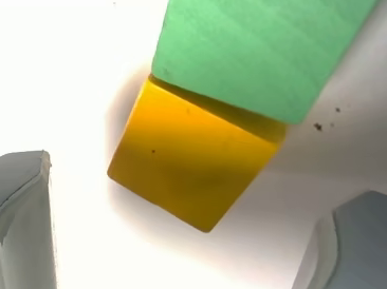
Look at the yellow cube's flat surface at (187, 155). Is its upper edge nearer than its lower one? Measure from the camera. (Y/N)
Y
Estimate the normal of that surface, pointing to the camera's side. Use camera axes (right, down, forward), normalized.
[-0.28, 0.51, -0.81]
